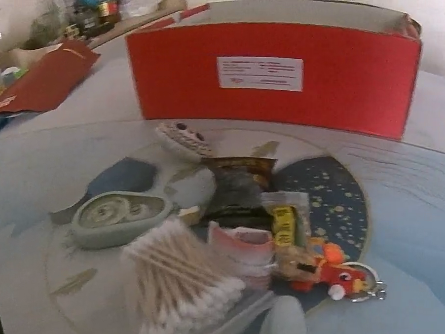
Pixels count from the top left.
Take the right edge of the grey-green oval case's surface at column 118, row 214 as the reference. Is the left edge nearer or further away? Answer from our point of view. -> further away
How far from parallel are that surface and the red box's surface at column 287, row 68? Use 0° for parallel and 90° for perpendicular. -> 88 degrees
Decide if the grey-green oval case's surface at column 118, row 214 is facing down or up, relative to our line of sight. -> up
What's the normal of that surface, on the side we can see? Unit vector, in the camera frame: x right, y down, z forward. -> (-0.10, -0.83, -0.56)
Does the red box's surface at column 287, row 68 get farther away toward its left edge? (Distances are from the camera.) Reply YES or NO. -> YES
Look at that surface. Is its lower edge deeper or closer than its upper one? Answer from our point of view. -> deeper
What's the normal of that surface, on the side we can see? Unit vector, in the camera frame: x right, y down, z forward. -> (-0.34, 0.58, -0.74)
